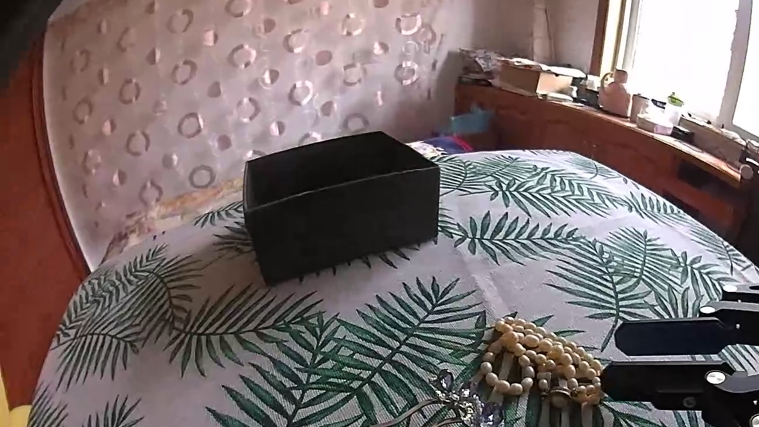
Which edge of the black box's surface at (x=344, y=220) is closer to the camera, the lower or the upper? upper
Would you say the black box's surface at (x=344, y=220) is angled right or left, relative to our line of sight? right
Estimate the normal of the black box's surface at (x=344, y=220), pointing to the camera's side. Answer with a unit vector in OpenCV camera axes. (0.33, 0.40, -0.86)
